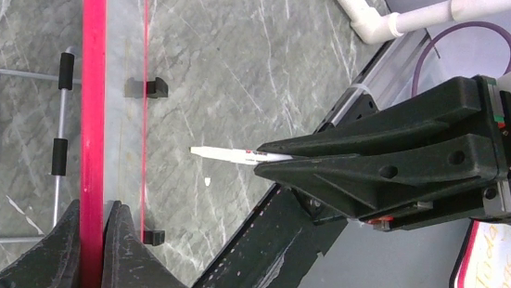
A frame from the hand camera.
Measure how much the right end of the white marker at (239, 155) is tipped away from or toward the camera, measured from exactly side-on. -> Away from the camera by 3 degrees.
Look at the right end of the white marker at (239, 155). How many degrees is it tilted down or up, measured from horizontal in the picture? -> Down by 5 degrees.
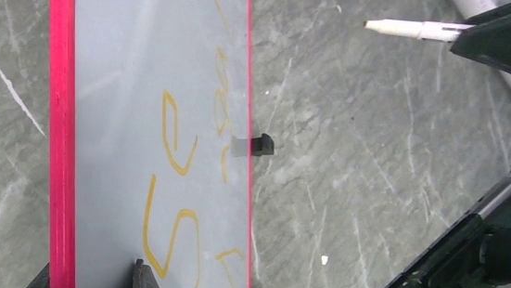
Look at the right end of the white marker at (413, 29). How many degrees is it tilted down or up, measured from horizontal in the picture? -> Down by 6 degrees.
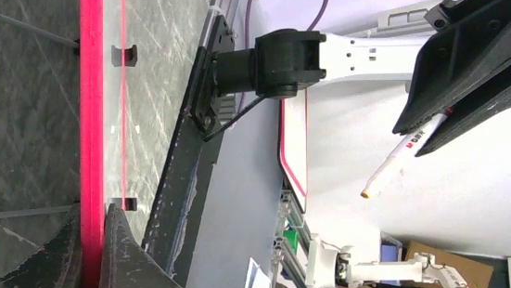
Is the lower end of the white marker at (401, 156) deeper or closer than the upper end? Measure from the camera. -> Closer.
